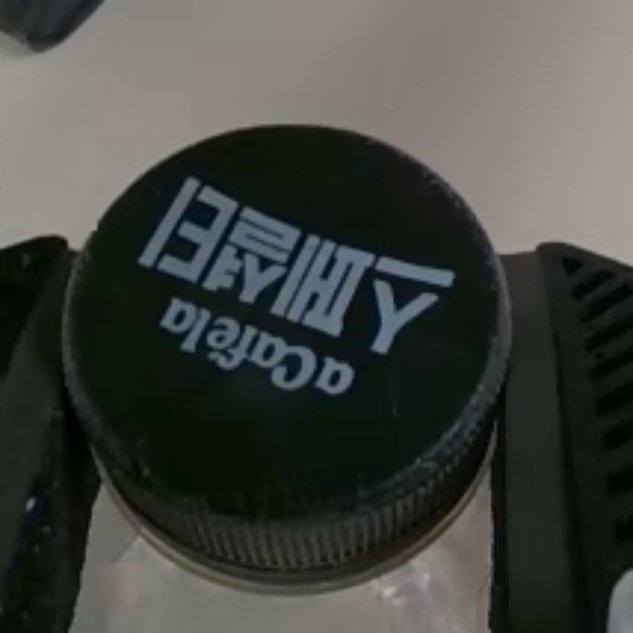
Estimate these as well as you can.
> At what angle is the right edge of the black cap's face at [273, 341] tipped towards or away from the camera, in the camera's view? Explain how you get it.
Normal (right, down, forward): [-0.03, -0.45, -0.89]
Result: 4° towards
